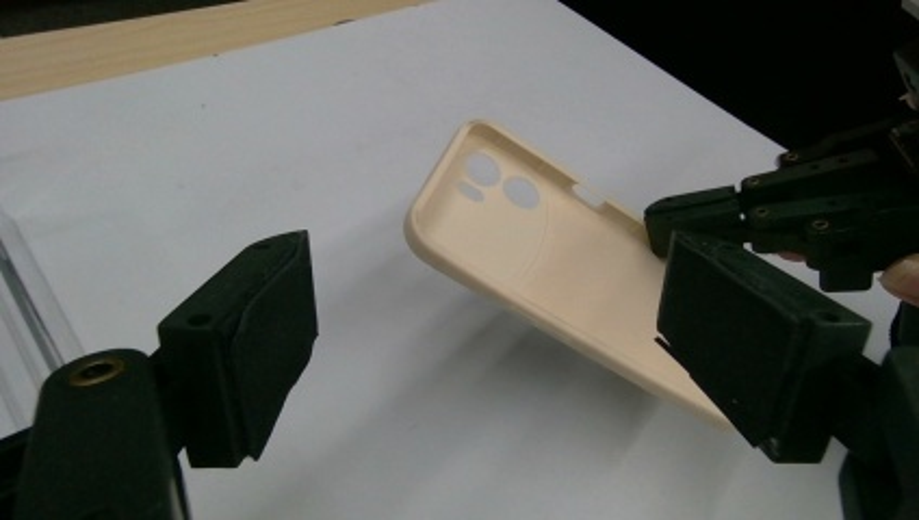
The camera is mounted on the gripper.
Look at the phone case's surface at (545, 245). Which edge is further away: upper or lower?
upper
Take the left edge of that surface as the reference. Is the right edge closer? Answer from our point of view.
no
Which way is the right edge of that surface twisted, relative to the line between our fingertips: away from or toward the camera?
away
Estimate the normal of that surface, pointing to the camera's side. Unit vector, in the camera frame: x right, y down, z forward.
(0.38, -0.47, -0.80)
